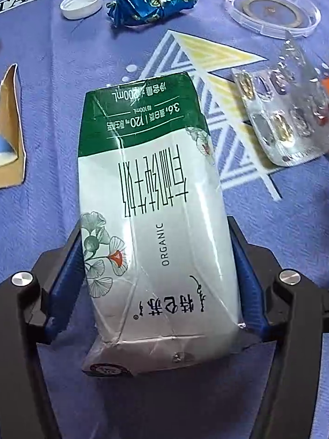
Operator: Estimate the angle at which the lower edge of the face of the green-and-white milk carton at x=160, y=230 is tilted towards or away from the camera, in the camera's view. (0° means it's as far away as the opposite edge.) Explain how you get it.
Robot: Normal (right, down, forward): x=-0.28, y=-0.13, z=-0.95
Result: towards the camera by 6°
